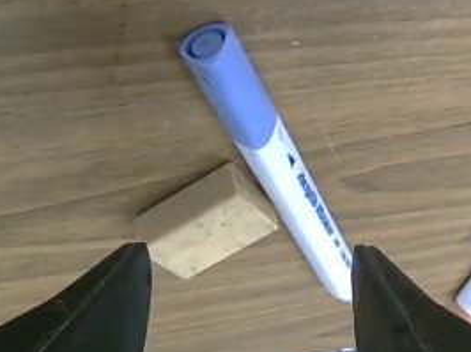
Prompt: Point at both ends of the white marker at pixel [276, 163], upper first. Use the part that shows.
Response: [197, 28] and [354, 298]

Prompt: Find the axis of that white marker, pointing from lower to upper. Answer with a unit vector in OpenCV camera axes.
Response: [-0.37, -0.55, -0.75]

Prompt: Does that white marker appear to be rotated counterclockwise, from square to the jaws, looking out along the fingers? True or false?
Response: True.

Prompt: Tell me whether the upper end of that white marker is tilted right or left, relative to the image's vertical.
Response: Left.

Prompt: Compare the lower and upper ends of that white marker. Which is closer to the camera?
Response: The upper end.

